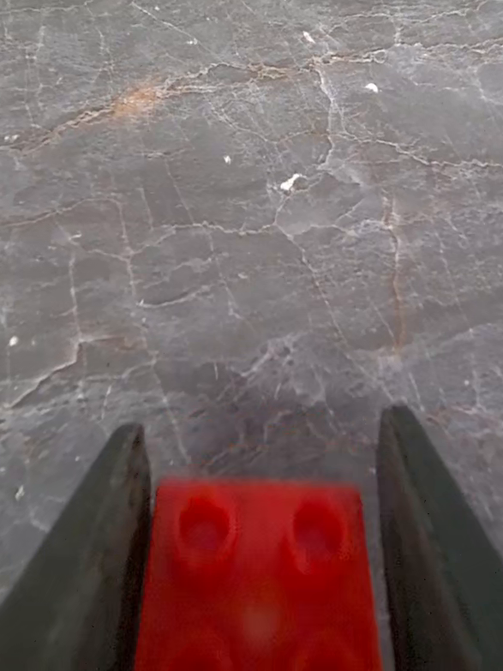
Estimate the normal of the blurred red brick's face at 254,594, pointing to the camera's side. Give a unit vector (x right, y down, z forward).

x=0.03, y=-0.49, z=-0.87

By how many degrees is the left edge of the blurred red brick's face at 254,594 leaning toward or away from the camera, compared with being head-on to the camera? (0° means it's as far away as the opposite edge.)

2 deg toward the camera.

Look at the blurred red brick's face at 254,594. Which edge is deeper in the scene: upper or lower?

The upper edge.

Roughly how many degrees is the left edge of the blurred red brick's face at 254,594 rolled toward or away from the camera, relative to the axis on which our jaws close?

2 deg toward the camera.

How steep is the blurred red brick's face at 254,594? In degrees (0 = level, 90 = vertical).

8 deg.

